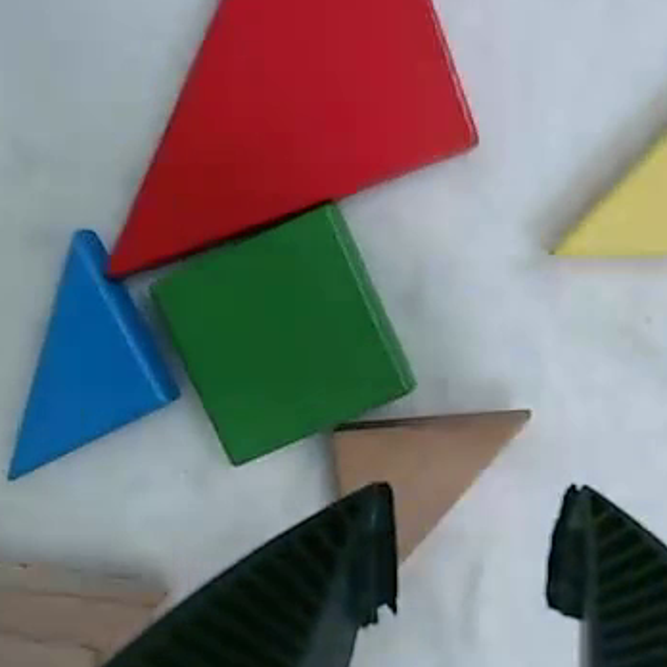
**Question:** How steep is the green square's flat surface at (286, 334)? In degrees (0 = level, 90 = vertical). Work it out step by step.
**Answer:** Normal (right, down, forward): [-0.20, 0.18, -0.96]
Up: [-0.16, 0.15, -0.97]
Result: 3 deg

